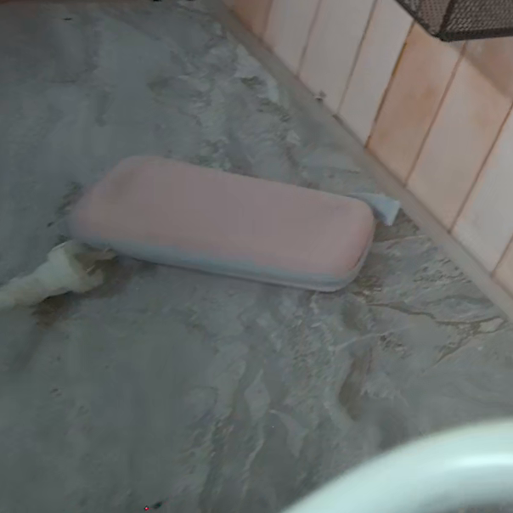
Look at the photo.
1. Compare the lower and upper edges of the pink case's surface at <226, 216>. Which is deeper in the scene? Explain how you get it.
Normal (right, down, forward): (0.03, -0.53, -0.85)
Result: The upper edge.
